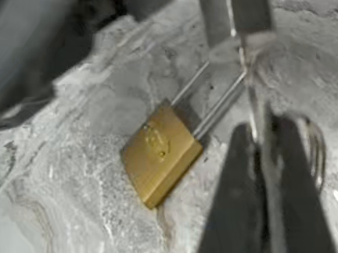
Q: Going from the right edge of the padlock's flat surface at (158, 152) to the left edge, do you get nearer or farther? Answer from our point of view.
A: Farther.
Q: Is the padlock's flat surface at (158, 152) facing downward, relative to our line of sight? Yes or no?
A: No.
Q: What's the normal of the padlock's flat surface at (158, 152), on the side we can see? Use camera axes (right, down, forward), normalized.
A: [-0.60, -0.48, -0.64]
